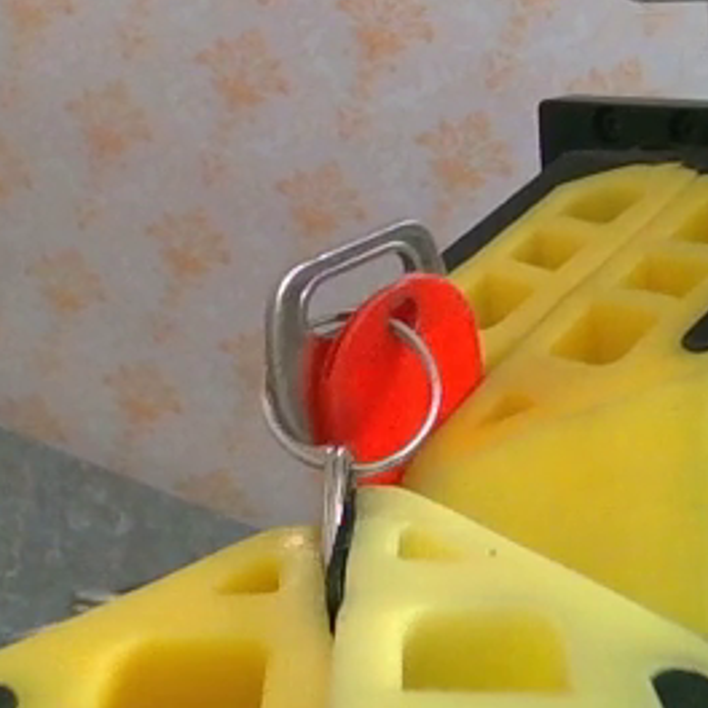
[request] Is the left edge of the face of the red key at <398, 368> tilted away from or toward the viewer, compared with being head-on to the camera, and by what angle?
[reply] 45° toward.
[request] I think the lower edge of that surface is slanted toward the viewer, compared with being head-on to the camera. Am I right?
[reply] No.
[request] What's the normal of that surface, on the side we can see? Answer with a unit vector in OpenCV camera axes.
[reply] x=0.66, y=0.20, z=-0.73
